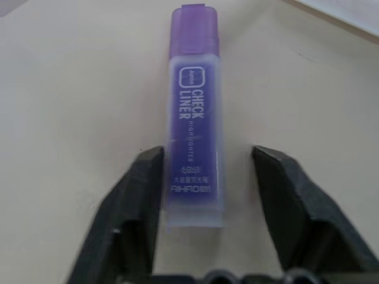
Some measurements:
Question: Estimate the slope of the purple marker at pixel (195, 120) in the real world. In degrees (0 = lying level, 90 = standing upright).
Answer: 5 degrees

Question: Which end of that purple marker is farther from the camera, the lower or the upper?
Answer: the upper end

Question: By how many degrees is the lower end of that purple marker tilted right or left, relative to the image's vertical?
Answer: left by 1 degree

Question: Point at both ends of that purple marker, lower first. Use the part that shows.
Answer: (193, 226) and (196, 4)

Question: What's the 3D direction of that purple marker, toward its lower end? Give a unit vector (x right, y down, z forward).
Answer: (-0.02, 0.95, -0.32)

